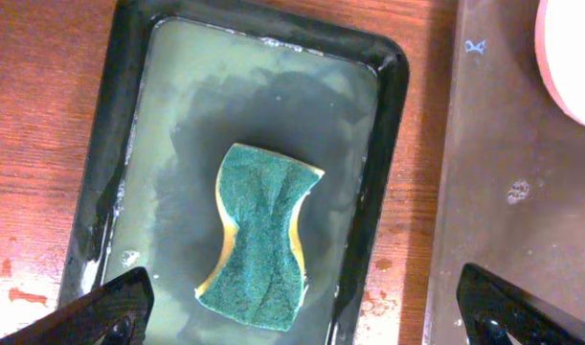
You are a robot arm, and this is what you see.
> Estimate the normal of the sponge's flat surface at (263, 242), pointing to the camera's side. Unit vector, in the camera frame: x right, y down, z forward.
x=0.02, y=0.00, z=-1.00
